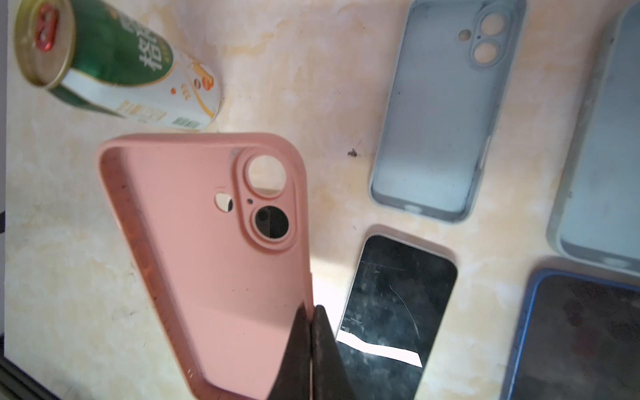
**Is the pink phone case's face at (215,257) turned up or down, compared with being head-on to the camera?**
down

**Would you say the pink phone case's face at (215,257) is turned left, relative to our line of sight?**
yes

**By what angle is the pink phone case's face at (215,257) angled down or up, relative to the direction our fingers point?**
up by 3°

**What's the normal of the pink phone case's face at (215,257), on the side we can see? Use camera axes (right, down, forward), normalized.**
x=-0.17, y=0.42, z=-0.89

